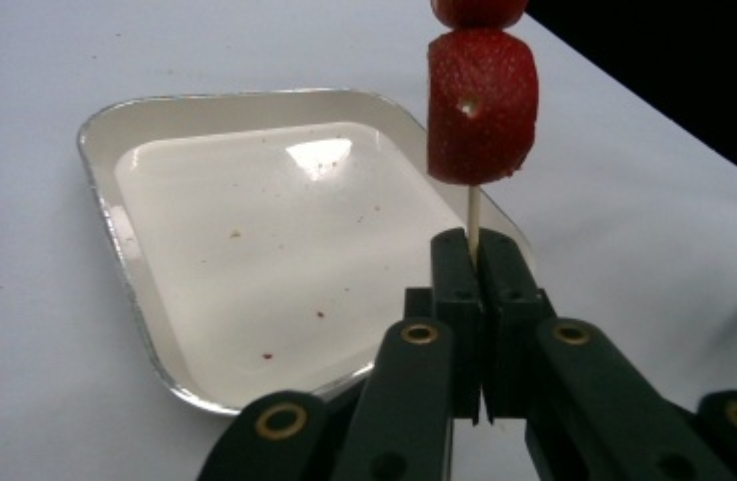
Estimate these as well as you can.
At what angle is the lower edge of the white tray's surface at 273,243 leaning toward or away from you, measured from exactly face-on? 41° toward
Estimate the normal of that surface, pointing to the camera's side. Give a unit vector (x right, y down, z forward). [0.21, -0.66, -0.72]
